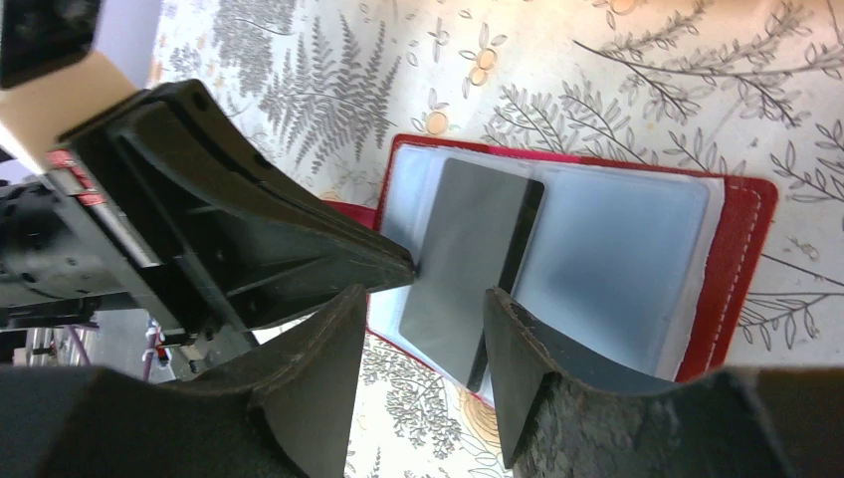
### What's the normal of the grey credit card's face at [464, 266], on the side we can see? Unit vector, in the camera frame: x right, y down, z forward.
x=-0.69, y=-0.06, z=-0.72

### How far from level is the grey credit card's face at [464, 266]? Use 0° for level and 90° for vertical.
1 degree

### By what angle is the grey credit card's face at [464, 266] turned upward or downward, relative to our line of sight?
up by 1 degree

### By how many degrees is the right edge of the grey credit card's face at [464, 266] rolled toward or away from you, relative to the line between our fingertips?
toward by 43 degrees

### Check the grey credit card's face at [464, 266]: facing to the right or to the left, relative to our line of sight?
left

